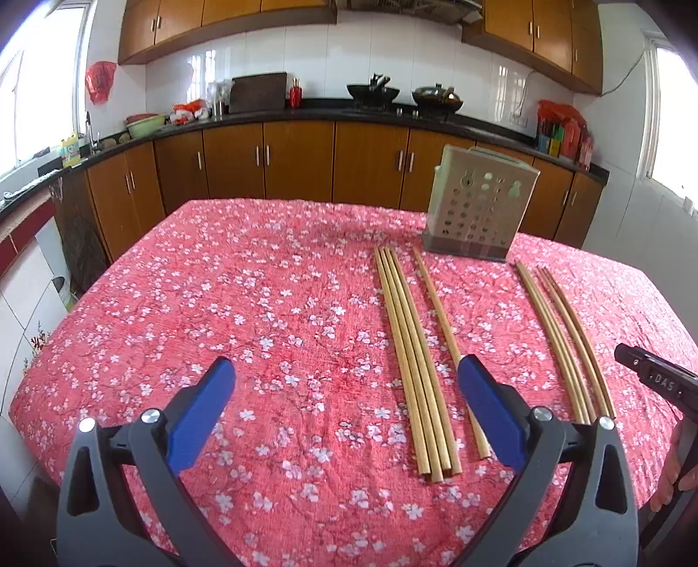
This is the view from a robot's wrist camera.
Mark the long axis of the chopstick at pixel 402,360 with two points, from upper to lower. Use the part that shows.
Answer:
375,246 and 424,473
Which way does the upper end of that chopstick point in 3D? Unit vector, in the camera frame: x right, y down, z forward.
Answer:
x=-0.05, y=-0.61, z=0.79
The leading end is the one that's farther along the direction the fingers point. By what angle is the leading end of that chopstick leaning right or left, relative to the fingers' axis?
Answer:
2° left
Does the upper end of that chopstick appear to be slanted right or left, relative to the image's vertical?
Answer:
left
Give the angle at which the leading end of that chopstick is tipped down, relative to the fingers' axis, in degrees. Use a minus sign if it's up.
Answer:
-23
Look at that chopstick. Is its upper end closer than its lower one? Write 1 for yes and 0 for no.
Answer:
0
